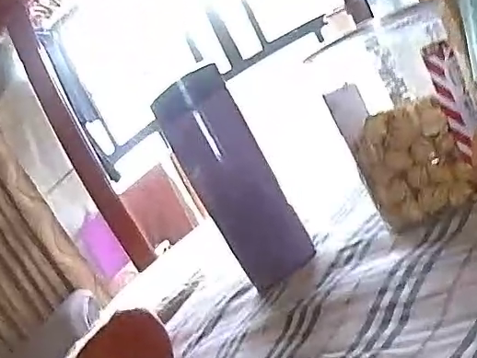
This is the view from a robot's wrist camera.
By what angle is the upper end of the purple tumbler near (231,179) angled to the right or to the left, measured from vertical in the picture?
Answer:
to the left by 31 degrees
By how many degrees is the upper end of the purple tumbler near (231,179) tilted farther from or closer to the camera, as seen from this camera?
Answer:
farther from the camera by 1 degree
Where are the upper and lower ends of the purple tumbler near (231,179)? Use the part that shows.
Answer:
(175,80) and (292,276)
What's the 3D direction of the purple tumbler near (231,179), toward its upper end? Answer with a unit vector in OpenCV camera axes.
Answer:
[-0.55, -0.84, 0.00]
